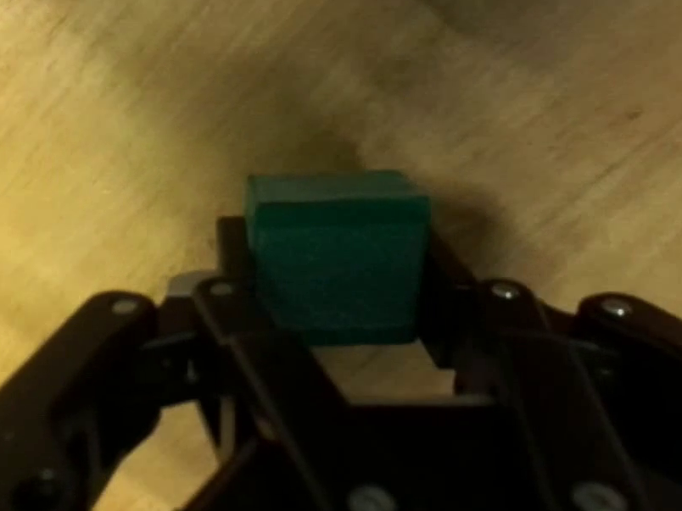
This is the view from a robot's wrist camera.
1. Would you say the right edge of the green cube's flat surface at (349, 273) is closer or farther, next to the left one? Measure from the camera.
farther
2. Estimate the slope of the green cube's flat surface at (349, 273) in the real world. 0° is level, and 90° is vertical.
3 degrees
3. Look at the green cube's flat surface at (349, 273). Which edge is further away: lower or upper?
lower
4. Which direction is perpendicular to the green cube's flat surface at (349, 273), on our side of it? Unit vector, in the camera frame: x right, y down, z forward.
[0.16, 0.32, -0.93]
